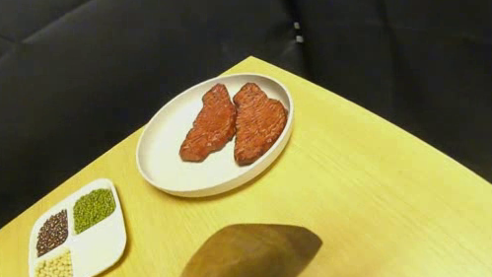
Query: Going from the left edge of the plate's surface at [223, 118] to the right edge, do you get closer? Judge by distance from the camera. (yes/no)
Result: yes
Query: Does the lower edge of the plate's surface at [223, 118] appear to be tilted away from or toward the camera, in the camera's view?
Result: toward
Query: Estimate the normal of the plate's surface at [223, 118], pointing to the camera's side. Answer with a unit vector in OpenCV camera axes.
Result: [-0.44, -0.62, -0.65]
